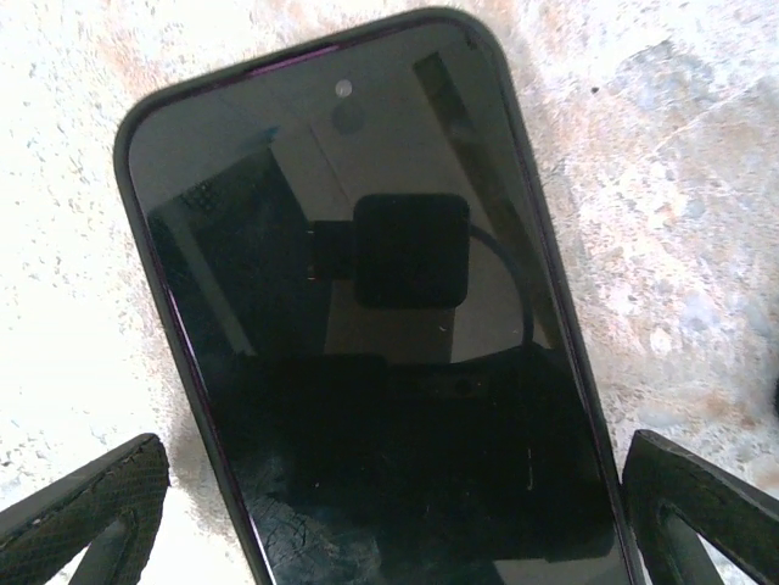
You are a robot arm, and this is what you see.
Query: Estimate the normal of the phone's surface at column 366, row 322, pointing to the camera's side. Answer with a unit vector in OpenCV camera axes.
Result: x=0.03, y=0.07, z=-1.00
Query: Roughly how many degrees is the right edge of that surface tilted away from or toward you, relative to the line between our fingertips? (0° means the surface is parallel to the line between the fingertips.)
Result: 2° away from me
